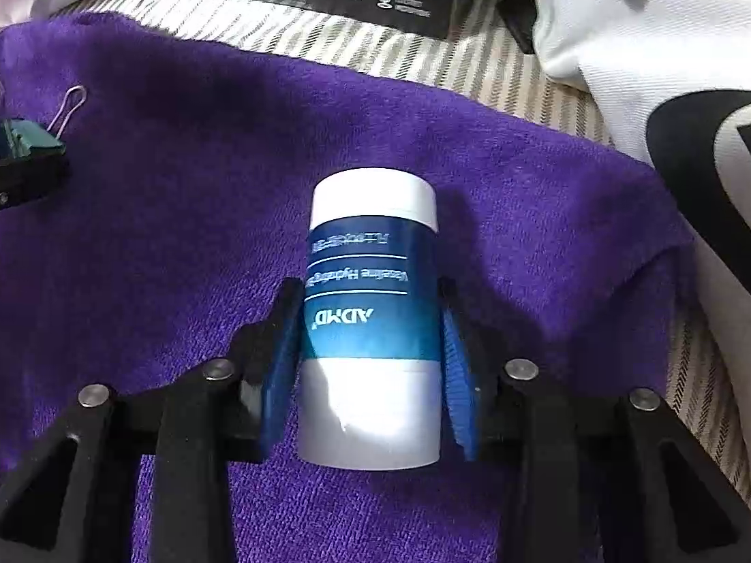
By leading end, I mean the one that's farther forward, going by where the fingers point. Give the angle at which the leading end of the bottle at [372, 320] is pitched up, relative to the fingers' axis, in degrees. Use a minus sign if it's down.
46
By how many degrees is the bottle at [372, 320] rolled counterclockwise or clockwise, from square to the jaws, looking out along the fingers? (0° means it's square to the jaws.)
Clockwise by 2°.
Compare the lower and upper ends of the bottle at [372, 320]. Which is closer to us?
The lower end.
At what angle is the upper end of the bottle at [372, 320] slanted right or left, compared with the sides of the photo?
Right by 1°.
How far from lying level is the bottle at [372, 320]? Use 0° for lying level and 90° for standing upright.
2°.
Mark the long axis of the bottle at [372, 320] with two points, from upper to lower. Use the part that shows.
[375, 168] and [368, 470]
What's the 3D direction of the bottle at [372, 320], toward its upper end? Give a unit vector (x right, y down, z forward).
[0.02, -0.96, 0.27]
